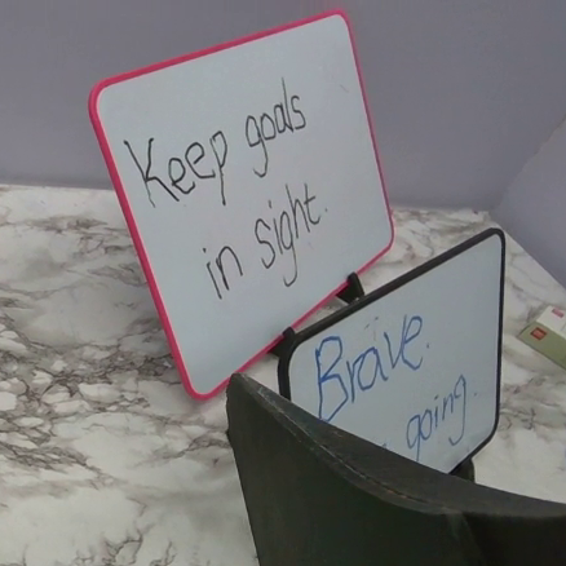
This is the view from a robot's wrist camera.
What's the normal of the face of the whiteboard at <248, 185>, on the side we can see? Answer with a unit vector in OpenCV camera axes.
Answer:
(0.81, -0.02, -0.58)
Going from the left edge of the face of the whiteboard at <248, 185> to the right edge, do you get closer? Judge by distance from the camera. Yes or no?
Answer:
no
